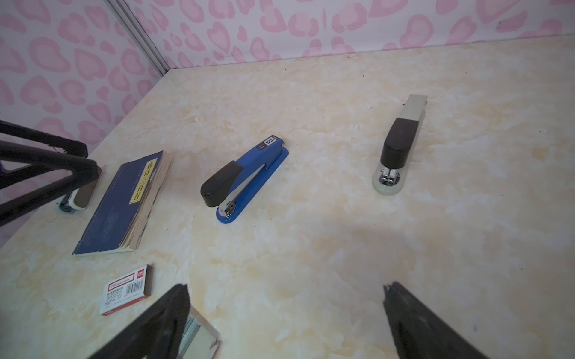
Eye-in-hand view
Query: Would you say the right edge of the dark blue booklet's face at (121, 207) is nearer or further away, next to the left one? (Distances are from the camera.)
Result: nearer
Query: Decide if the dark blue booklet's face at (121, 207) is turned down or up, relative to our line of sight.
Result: up
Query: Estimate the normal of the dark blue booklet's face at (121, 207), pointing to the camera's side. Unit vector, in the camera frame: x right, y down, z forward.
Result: x=-0.31, y=-0.52, z=-0.79
